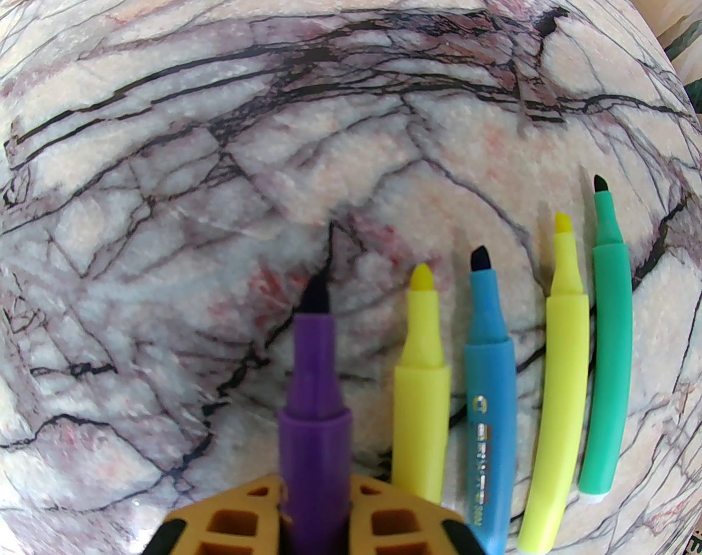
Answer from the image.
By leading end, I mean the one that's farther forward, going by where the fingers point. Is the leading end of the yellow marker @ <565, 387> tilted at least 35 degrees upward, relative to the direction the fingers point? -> yes
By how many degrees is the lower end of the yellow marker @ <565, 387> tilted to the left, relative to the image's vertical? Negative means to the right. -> 5
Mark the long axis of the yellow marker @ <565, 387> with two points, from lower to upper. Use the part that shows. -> <530, 554> and <558, 213>
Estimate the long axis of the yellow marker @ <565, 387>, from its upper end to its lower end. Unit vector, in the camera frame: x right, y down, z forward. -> (0.01, 0.99, -0.12)
